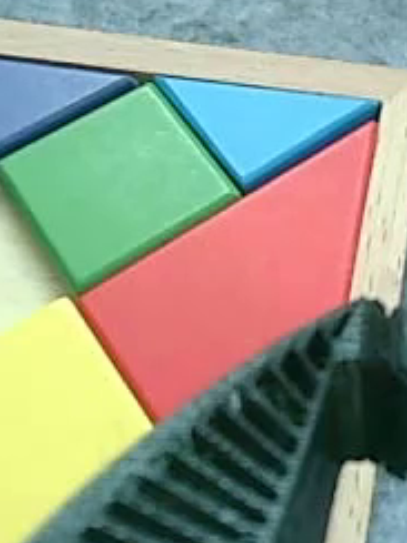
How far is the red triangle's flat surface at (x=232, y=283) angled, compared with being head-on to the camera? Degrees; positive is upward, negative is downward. 26
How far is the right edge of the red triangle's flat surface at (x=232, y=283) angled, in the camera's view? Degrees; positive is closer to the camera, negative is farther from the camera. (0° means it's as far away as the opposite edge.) 6
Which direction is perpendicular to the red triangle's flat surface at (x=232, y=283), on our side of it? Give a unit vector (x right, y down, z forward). (-0.12, -0.45, -0.89)
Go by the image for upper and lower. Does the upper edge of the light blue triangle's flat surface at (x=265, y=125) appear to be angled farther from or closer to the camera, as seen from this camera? farther
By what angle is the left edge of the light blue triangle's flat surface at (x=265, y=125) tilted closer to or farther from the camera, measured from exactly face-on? 4° farther
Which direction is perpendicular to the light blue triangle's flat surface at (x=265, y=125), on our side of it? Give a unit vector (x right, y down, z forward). (-0.12, -0.48, -0.87)
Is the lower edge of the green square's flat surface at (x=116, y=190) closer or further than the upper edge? closer
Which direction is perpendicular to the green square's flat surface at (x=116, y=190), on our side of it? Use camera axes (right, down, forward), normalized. (-0.13, -0.46, -0.88)
